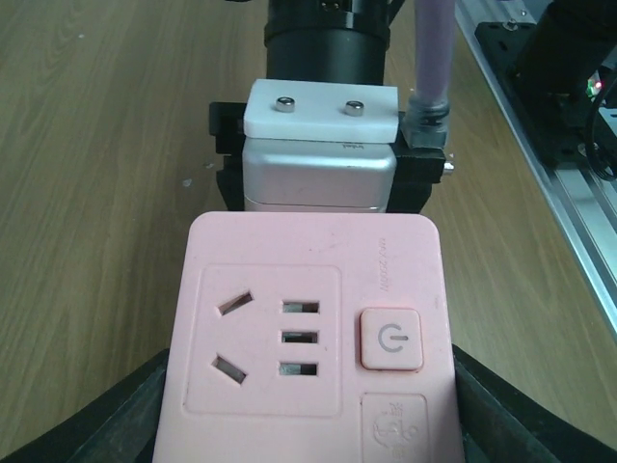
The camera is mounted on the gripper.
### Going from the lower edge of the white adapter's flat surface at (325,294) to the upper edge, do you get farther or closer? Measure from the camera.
Farther

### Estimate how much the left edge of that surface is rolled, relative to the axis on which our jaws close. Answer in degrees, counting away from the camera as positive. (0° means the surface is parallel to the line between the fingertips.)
1

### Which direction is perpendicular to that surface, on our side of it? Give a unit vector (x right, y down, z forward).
(-0.02, -0.41, -0.91)

